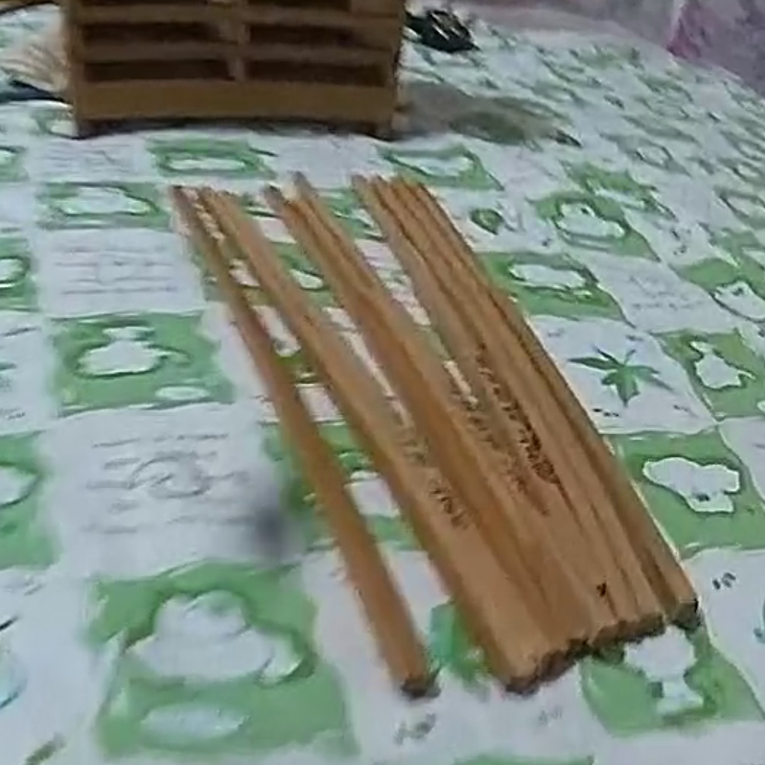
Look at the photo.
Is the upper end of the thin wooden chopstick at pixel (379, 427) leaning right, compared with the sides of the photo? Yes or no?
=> no
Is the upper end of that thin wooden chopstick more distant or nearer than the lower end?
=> more distant
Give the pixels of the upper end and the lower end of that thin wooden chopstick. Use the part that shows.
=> (203, 186) and (531, 683)
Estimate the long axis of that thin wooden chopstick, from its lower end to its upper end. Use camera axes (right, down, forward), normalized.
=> (-0.41, -0.57, 0.71)
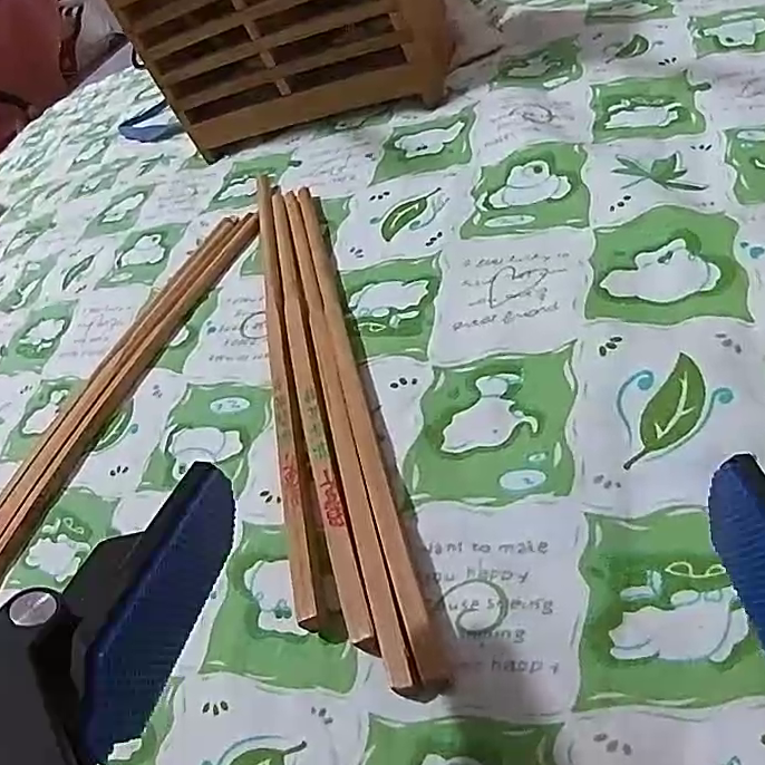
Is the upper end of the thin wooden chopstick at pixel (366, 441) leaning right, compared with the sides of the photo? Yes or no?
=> no
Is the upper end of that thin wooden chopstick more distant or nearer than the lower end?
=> more distant
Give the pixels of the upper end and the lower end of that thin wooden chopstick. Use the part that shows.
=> (306, 189) and (438, 687)
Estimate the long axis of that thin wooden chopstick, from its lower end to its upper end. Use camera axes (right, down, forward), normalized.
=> (-0.20, -0.67, 0.72)
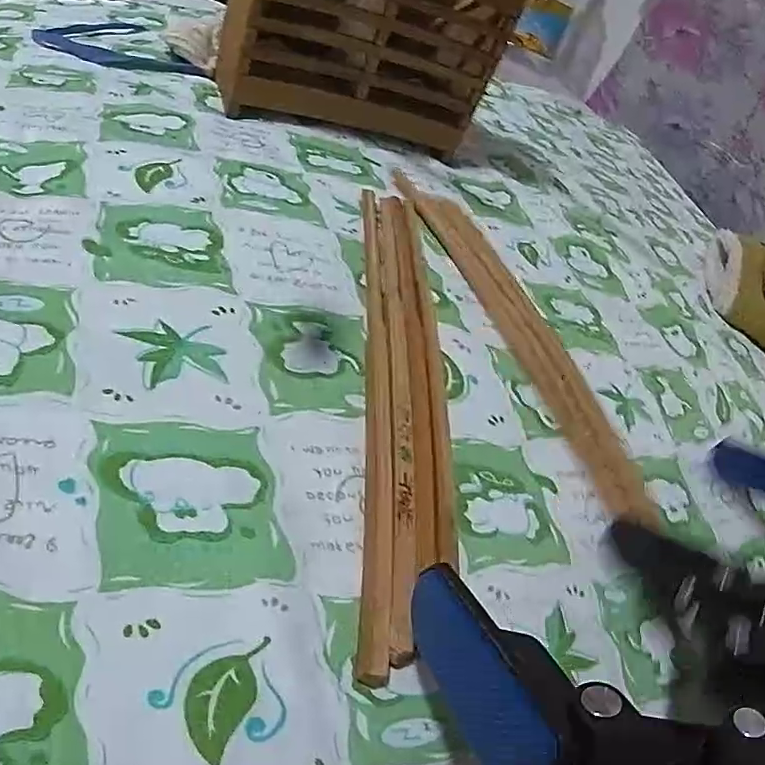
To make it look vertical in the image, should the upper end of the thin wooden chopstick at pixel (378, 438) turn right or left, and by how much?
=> 0°
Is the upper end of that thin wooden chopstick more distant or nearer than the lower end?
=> more distant
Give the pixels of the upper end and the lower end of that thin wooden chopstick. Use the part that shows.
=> (366, 190) and (367, 685)
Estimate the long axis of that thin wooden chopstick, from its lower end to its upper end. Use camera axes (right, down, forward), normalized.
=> (-0.02, -0.69, 0.72)
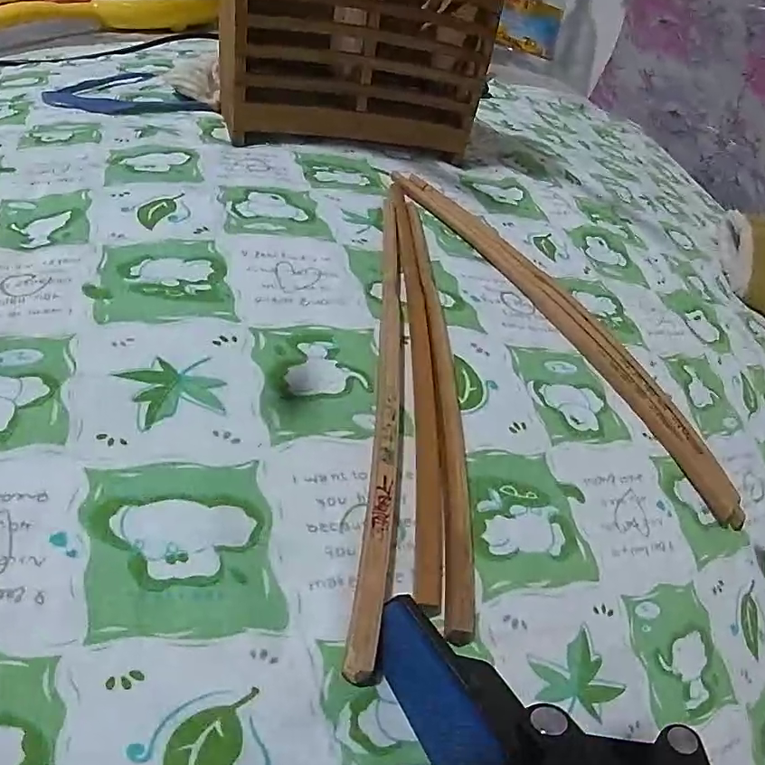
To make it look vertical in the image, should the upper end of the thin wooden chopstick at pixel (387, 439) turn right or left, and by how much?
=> turn it 4° left
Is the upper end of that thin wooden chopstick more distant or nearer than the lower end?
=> more distant
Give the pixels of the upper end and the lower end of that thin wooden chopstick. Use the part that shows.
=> (387, 191) and (355, 685)
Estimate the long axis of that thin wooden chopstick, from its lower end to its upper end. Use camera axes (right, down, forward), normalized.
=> (0.04, -0.68, 0.73)
